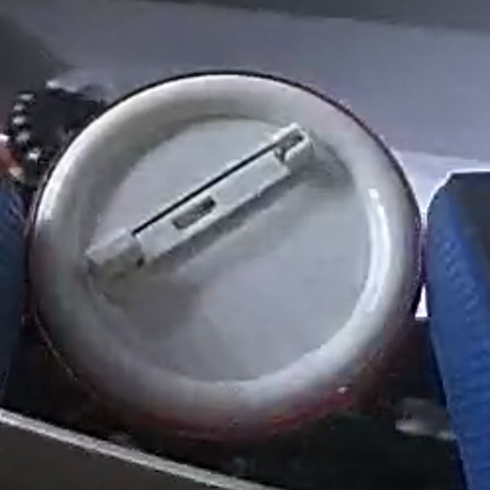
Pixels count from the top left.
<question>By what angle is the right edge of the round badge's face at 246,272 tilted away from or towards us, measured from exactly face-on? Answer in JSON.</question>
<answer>{"direction": "towards", "degrees": 3}</answer>
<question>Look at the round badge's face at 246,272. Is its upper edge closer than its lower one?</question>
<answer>no</answer>
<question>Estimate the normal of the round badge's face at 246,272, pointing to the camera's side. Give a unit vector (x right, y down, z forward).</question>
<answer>[-0.06, -0.37, -0.93]</answer>
